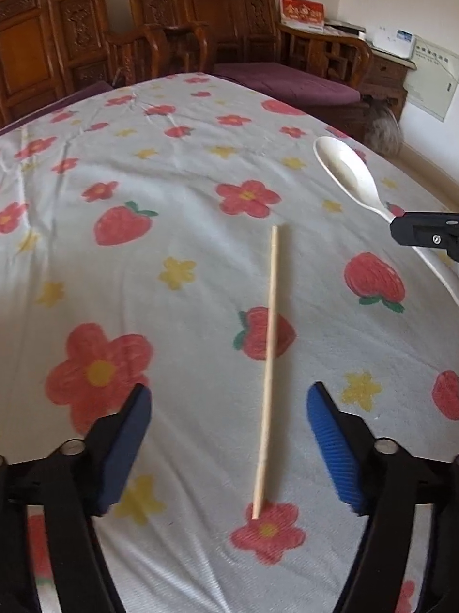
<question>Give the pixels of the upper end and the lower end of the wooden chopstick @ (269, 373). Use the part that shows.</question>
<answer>(274, 225) and (256, 519)</answer>
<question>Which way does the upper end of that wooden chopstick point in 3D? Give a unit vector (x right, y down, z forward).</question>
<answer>[0.11, -0.83, 0.54]</answer>
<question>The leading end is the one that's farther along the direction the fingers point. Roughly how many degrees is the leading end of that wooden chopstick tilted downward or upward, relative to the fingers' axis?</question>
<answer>upward by 43 degrees</answer>
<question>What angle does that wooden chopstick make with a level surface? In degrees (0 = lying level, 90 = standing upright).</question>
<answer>0 degrees</answer>
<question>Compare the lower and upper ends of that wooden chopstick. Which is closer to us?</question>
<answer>the lower end</answer>
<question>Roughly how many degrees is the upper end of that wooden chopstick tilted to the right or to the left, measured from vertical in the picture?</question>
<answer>to the right by 4 degrees</answer>
